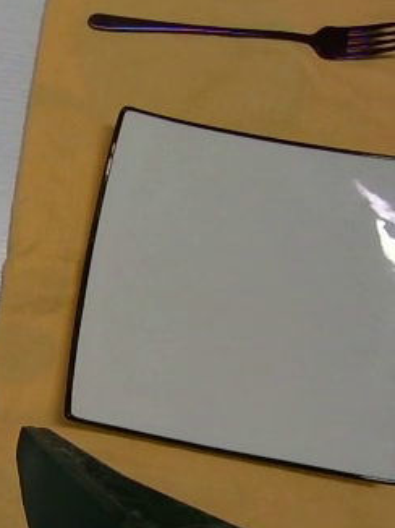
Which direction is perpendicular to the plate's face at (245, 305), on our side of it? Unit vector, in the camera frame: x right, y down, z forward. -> x=0.41, y=-0.22, z=-0.89
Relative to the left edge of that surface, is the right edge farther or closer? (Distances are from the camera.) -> farther
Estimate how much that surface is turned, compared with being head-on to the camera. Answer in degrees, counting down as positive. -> -10
